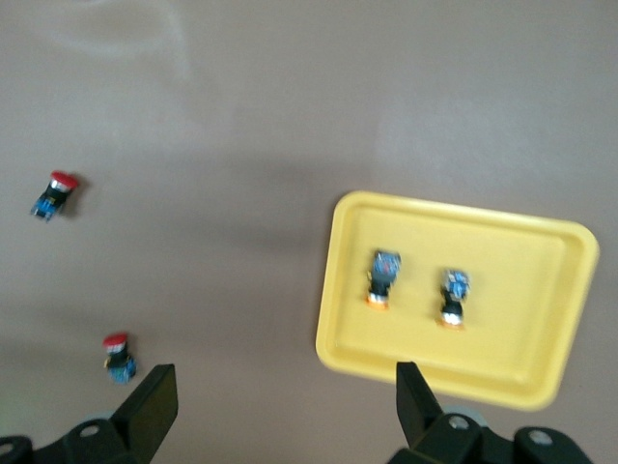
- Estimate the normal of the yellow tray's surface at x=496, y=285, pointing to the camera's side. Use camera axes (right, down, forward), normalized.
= x=-0.19, y=0.18, z=-0.96
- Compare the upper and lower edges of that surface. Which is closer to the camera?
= Upper
